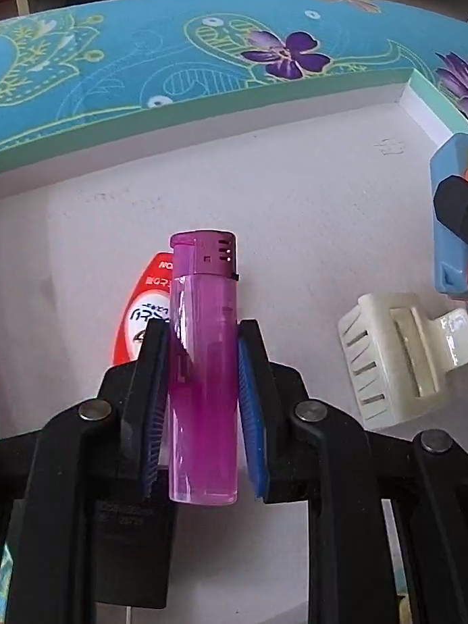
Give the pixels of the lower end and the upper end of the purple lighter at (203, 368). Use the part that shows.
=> (200, 505) and (204, 230)
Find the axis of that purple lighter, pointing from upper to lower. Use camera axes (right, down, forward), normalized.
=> x=0.01, y=0.99, z=-0.17
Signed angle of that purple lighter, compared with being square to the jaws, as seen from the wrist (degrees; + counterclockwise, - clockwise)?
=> -1
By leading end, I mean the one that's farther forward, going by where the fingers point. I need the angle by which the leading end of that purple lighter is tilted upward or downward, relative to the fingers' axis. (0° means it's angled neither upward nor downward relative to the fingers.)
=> 53 deg up
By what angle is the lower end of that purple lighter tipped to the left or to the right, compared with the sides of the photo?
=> 1 deg left
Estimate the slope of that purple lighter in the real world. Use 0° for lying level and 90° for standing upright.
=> 10 deg
